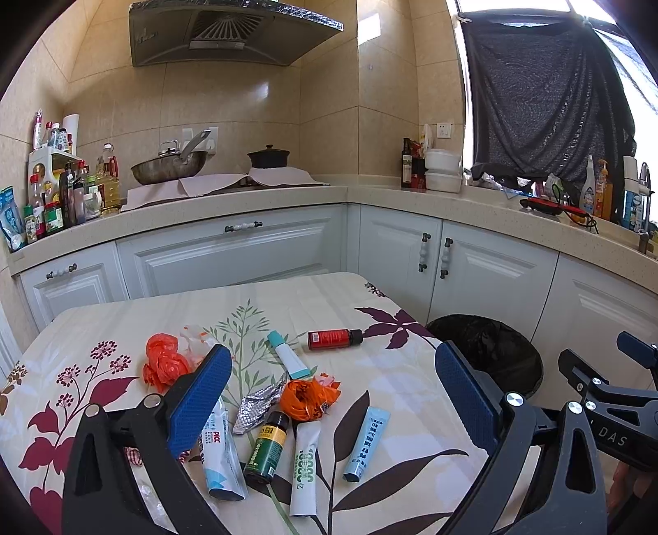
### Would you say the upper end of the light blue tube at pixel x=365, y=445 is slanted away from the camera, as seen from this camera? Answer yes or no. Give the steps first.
Ends: upper x=379, y=408; lower x=349, y=481
Axis, lower to upper (right, down, forward): [0.38, -0.18, 0.91]
Result: Yes

